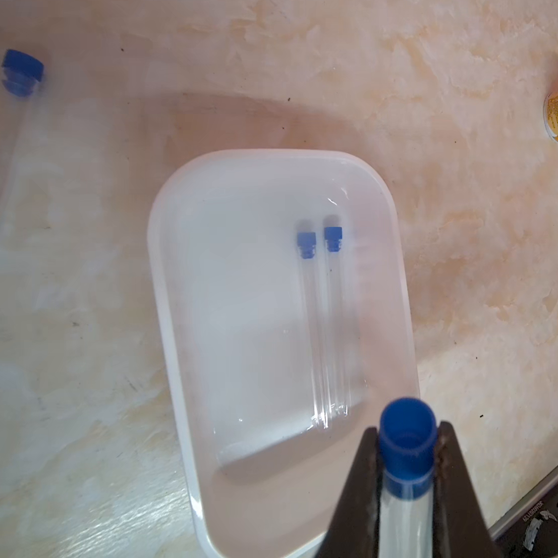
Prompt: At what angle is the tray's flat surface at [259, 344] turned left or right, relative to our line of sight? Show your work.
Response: Normal (right, down, forward): [0.26, 0.05, -0.96]
Result: 13 deg right.

